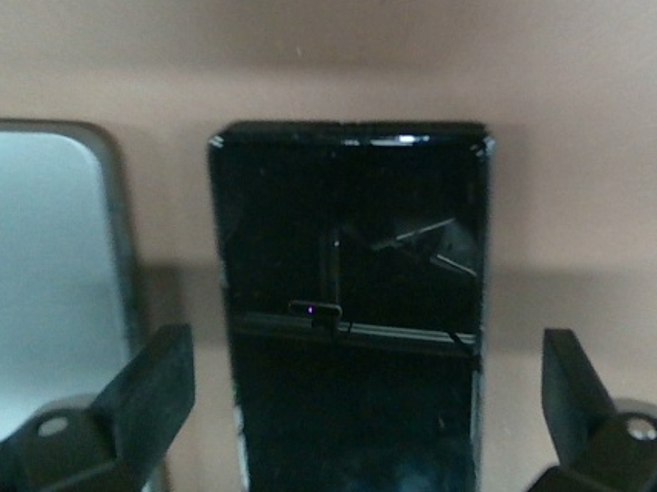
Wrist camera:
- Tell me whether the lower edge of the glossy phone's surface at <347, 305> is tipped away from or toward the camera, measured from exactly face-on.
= Away.
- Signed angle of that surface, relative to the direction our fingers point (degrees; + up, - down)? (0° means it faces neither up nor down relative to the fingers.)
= -10
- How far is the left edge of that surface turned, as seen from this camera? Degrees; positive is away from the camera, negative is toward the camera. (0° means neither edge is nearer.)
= 9
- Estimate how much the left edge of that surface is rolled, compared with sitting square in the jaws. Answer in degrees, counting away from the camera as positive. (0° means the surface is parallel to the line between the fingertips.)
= 2
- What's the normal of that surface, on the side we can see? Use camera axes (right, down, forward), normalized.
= [-0.16, 0.46, -0.87]
